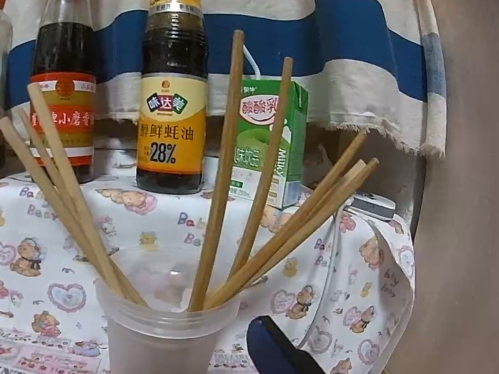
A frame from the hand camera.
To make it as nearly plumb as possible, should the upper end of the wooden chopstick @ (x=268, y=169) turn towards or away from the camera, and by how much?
turn it away from the camera by 6°
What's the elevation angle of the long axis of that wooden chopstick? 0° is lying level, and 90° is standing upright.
80°
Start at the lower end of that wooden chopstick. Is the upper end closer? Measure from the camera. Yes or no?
yes
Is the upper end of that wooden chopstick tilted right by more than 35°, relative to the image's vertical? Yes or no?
no
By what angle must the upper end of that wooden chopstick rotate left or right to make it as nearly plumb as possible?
turn it left by 8°
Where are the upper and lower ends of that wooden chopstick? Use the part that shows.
(x=289, y=57) and (x=234, y=278)
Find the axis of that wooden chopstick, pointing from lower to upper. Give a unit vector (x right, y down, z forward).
x=0.26, y=-0.94, z=-0.21
